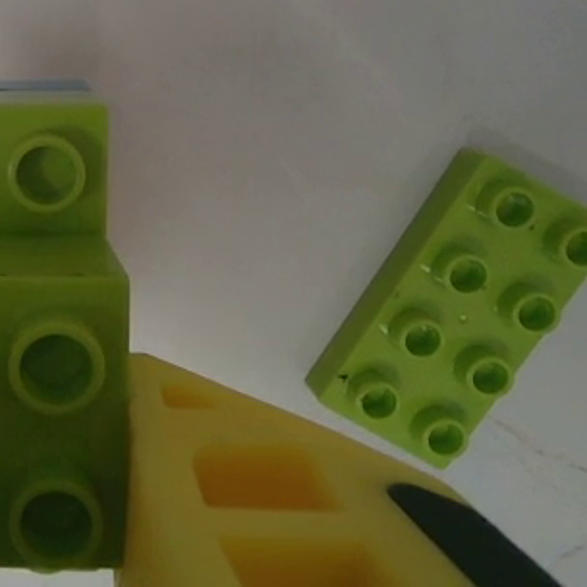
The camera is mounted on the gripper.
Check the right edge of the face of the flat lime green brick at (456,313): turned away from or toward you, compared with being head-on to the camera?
Away from me
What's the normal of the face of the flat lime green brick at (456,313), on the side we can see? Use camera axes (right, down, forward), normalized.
(0.26, 0.31, -0.91)
